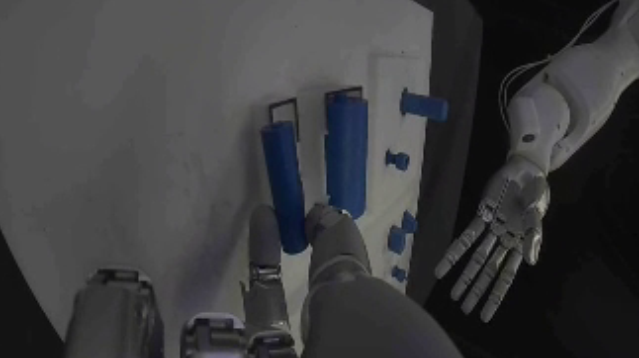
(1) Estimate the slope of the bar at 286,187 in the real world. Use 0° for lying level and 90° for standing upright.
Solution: 1°
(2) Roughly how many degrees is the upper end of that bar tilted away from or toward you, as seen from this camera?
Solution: 22° toward
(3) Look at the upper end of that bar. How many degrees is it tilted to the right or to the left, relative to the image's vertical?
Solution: 8° left
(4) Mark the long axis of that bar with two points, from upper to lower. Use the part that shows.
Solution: 277,120 and 295,254
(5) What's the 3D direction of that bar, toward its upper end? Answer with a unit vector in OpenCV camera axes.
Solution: [-0.09, -0.93, -0.35]
